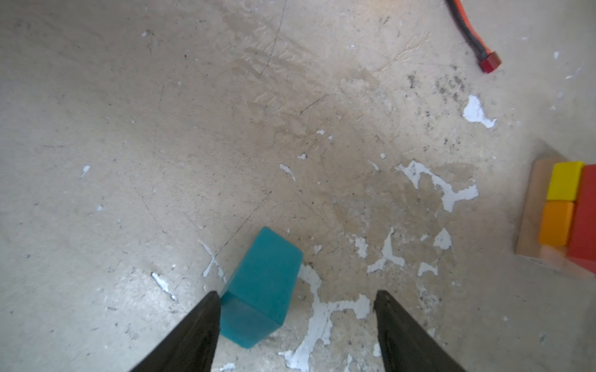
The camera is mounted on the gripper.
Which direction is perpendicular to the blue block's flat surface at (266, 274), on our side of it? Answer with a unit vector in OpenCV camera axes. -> (0.48, -0.59, -0.65)
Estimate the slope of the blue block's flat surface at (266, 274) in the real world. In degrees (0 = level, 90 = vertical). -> 39°.
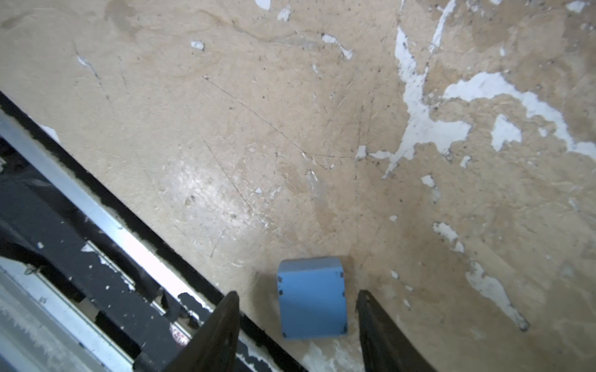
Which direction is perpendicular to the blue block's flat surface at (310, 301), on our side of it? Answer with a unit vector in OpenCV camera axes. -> (-0.02, -0.02, -1.00)
